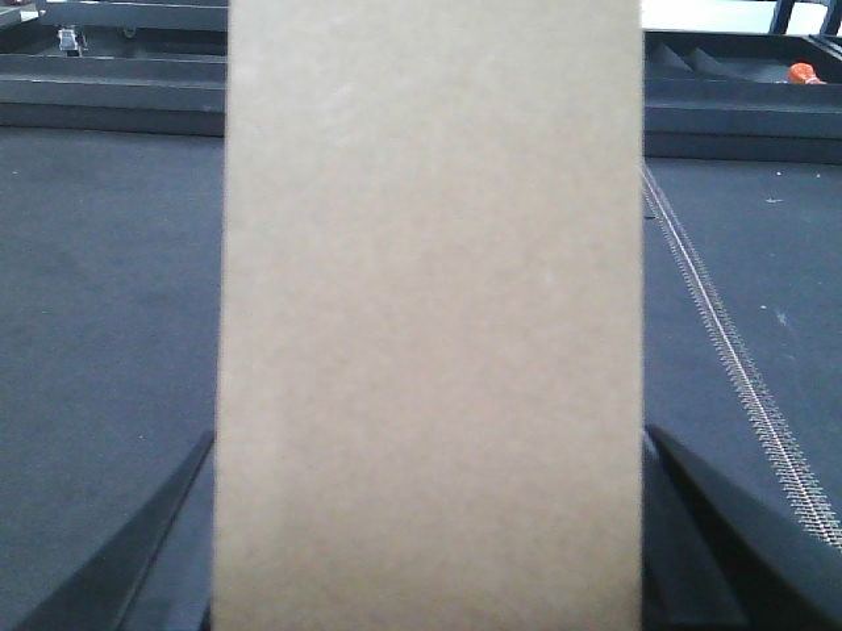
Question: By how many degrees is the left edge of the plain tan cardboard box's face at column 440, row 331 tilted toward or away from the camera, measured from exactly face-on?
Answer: 0°

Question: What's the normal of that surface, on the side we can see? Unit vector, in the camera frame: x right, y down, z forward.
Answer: x=-0.03, y=-0.01, z=-1.00

